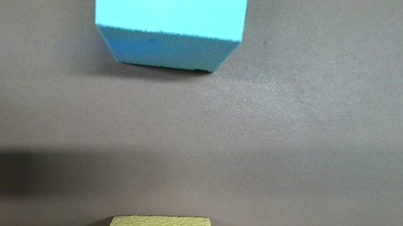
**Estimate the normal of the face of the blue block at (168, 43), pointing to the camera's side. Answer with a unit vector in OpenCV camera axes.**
[-0.09, 0.99, -0.10]

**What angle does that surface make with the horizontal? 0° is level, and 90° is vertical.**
89°

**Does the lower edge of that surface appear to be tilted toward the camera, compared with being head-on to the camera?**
no

